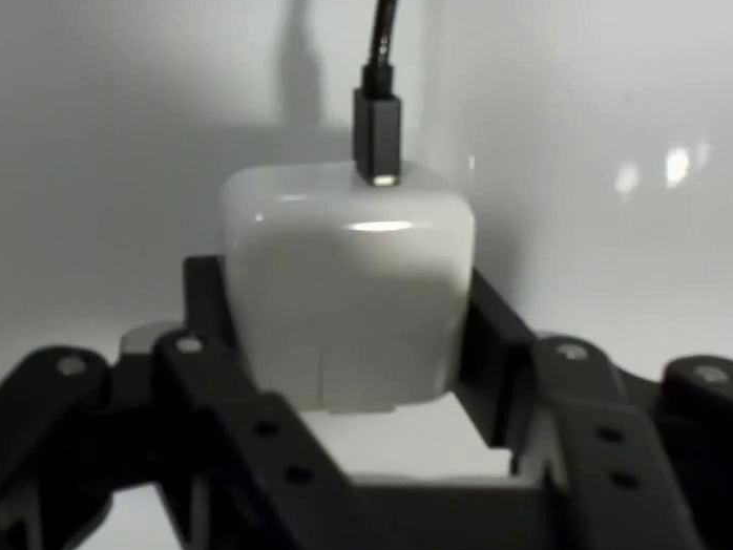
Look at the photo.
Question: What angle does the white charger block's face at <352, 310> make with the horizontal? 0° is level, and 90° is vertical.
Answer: 20°

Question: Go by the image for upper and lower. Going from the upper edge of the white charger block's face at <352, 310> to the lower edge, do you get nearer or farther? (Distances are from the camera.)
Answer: farther

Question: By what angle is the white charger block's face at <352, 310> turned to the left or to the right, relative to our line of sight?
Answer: to the right by 10°

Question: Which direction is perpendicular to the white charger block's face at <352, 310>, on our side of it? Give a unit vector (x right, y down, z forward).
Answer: (0.17, 0.39, -0.90)

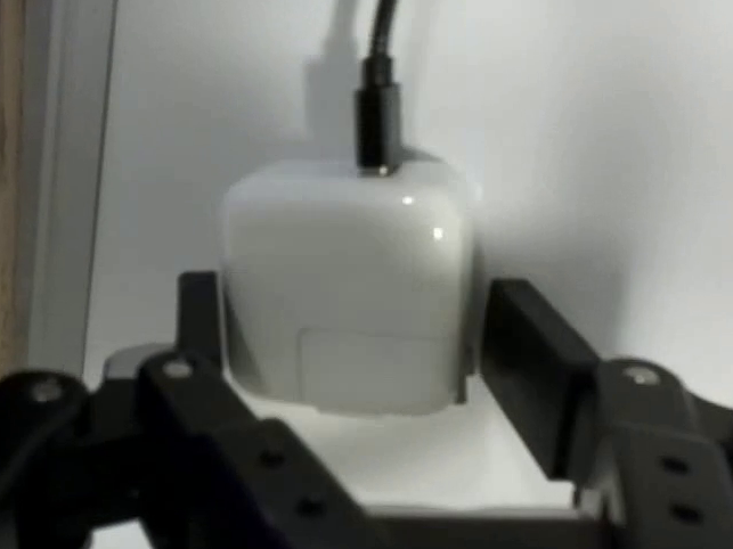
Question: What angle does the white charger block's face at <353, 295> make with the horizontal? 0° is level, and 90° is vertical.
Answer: 11°

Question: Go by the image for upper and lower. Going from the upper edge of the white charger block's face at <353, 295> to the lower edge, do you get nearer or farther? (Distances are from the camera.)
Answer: farther

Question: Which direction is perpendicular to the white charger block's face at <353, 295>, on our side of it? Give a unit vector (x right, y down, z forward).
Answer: (-0.07, 0.32, -0.94)

